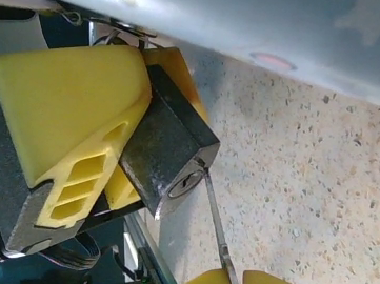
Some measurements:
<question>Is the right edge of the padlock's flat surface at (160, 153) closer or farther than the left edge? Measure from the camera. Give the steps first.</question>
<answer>Normal (right, down, forward): [-0.65, 0.21, -0.73]
Result: closer</answer>
